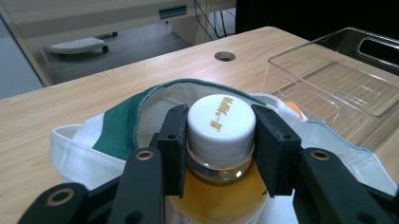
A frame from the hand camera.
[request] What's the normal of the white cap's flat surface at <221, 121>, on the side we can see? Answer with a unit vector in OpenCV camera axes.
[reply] (-0.02, -0.76, -0.65)
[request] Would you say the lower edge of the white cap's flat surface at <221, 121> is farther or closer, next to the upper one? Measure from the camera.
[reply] Closer
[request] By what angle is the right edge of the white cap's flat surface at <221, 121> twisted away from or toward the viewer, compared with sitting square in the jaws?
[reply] 1° toward
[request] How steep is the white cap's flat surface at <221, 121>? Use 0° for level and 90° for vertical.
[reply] 2°
